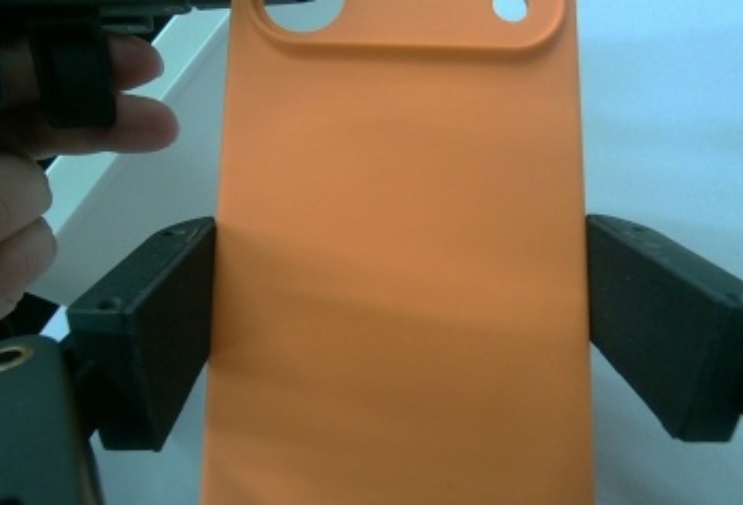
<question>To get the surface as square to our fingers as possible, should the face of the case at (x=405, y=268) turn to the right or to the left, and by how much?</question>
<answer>turn it right by 2°</answer>
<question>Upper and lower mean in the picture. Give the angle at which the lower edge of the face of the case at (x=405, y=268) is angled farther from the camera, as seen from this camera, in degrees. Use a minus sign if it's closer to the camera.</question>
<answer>-3</answer>
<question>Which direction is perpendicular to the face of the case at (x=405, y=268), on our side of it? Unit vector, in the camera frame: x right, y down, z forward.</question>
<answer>(-0.01, -0.08, -1.00)</answer>
